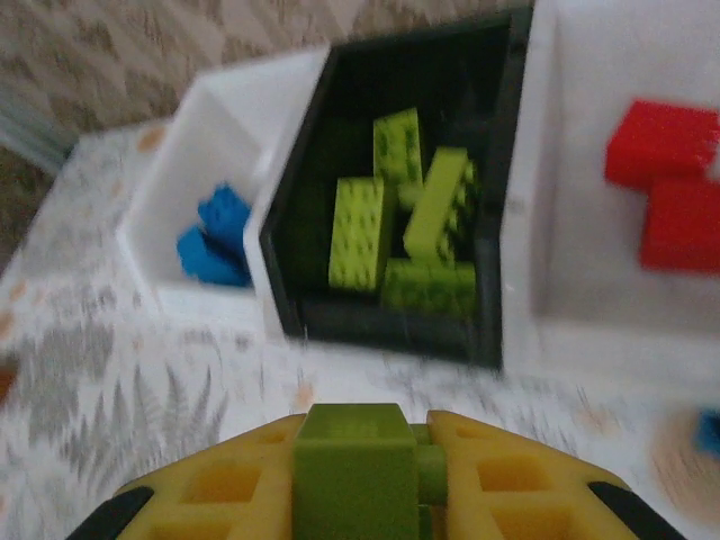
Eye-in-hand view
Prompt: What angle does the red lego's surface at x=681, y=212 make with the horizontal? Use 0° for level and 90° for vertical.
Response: 3°.

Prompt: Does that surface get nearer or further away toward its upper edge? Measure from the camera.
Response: Further away.

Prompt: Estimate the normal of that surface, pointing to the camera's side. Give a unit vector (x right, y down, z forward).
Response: x=-0.42, y=-0.38, z=-0.83

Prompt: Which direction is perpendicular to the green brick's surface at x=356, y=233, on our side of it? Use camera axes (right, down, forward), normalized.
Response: x=-0.43, y=-0.13, z=-0.89

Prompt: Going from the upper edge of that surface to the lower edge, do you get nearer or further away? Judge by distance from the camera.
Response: Nearer.

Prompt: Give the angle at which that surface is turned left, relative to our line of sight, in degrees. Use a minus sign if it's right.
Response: 27

